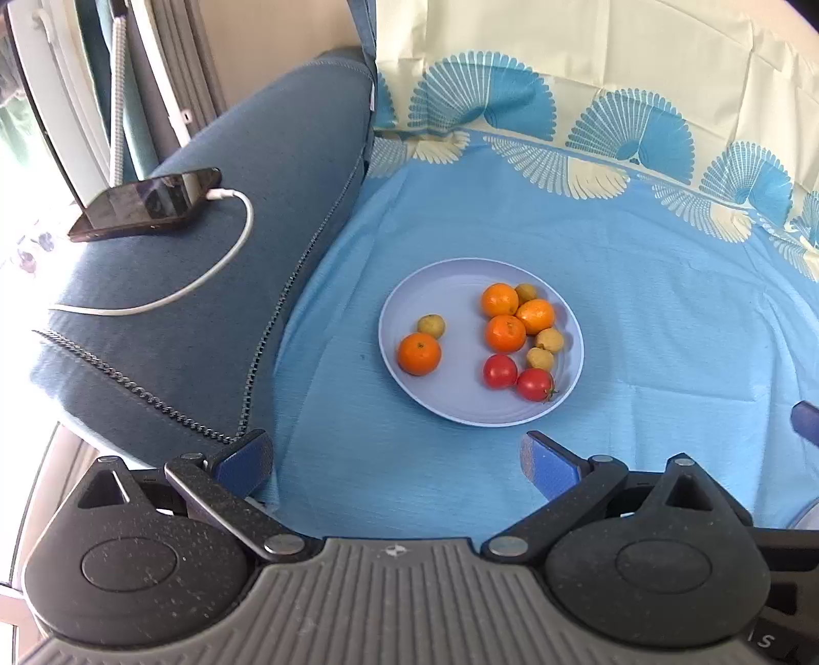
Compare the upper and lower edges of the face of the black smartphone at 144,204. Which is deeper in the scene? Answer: The upper edge
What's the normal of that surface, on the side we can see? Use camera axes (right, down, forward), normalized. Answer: (0.01, -0.57, -0.82)
